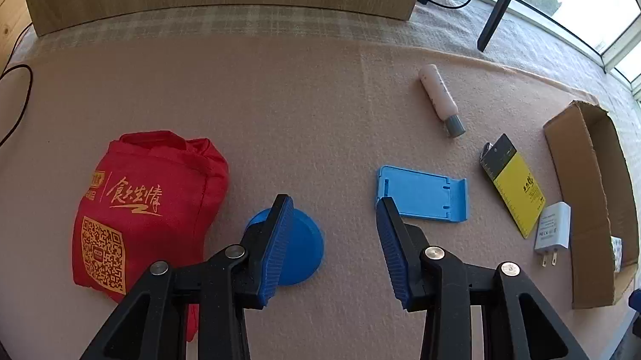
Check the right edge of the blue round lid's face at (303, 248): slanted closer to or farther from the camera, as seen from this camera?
Farther.
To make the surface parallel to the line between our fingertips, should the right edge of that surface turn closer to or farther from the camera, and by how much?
Turn it 14 deg closer to the camera.
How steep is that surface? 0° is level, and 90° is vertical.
3 deg.
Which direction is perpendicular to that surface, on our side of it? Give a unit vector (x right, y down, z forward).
x=0.21, y=-0.28, z=-0.94
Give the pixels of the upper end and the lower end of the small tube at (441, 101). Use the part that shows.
(423, 66) and (459, 136)
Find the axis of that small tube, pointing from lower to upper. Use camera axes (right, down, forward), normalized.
x=-0.31, y=-0.93, z=0.17
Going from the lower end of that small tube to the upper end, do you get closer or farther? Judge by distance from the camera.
Farther.
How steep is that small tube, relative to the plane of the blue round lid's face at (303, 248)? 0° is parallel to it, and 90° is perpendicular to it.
2 deg.
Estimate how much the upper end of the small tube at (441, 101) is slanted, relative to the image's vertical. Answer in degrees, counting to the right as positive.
-27
